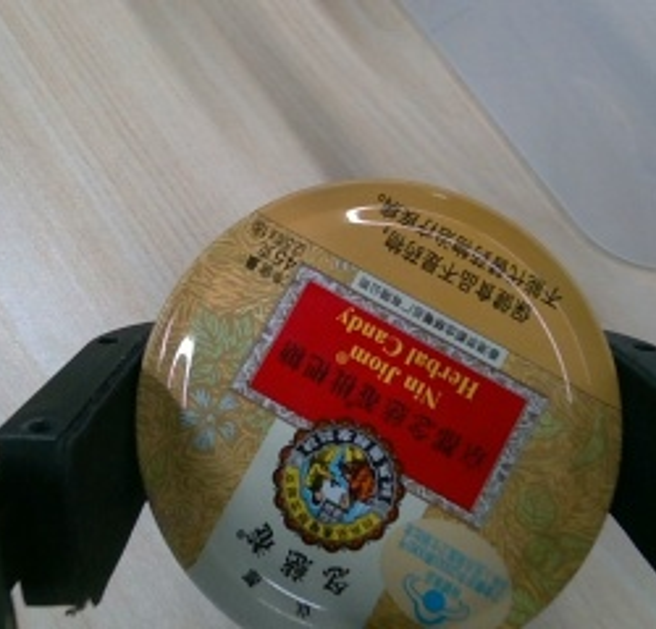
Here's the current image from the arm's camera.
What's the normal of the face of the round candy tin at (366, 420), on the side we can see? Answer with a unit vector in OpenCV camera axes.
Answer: [0.01, -0.05, -1.00]
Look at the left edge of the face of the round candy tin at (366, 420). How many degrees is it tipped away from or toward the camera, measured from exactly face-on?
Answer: 4 degrees toward.
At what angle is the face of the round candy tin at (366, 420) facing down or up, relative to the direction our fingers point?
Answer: 21 degrees up.
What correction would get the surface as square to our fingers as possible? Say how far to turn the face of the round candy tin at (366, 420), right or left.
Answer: Turn it 2 degrees right.
